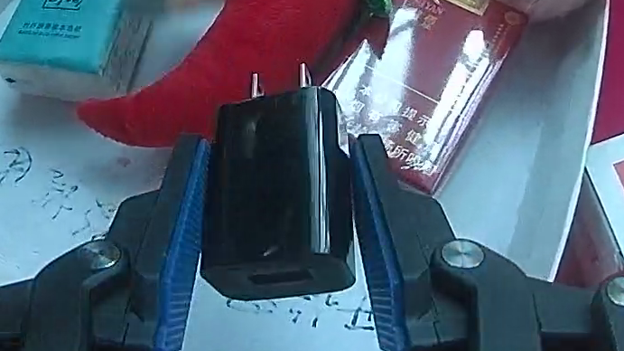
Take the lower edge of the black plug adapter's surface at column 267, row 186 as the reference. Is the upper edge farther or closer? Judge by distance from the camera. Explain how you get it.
Normal (right, down, forward): [-0.22, -0.35, -0.91]
Result: Farther
